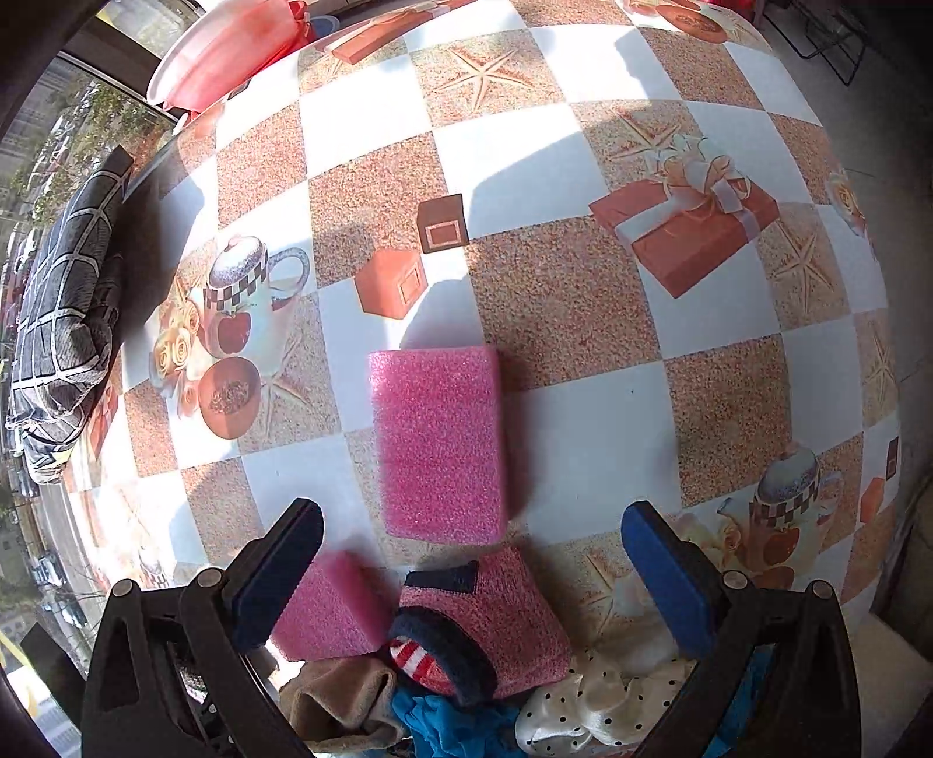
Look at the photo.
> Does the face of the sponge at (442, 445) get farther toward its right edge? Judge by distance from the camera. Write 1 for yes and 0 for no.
0
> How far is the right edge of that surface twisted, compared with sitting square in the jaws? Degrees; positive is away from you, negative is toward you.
-7
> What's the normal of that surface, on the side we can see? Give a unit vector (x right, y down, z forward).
[-0.14, 0.04, -0.99]
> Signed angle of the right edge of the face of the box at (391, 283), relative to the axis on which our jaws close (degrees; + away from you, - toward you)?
-9
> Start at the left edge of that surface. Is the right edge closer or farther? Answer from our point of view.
closer
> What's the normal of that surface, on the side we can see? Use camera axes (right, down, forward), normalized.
[-0.16, 0.01, -0.99]
